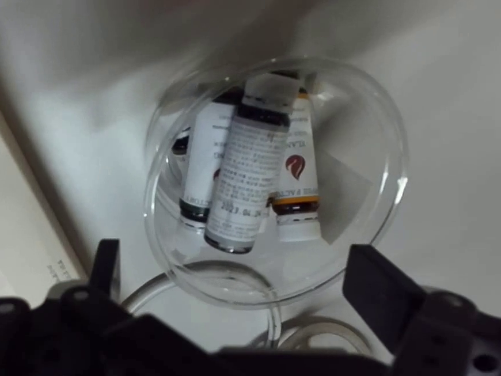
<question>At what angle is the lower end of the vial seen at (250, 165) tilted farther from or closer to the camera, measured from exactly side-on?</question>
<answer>6 deg farther</answer>
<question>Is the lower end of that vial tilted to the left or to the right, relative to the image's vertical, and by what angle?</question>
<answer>15 deg left</answer>
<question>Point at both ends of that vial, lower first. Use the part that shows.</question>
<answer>(227, 252) and (275, 73)</answer>
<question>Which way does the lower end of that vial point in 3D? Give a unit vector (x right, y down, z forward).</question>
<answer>[-0.25, 0.96, 0.16]</answer>
